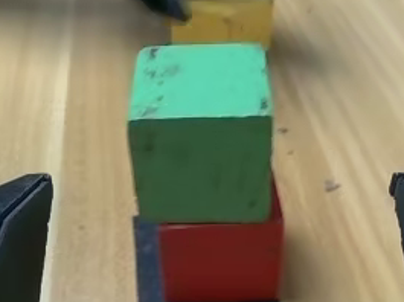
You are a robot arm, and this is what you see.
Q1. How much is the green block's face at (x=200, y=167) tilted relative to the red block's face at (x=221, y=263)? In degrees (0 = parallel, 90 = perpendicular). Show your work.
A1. Normal (right, down, forward): [0.04, 0.60, -0.80]
Other normal: [0.06, 0.58, -0.81]
Result: 2 degrees.

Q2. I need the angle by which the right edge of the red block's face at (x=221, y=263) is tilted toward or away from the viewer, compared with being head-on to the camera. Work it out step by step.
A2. Normal (right, down, forward): [0.06, 0.58, -0.81]
Result: Away by 7 degrees.

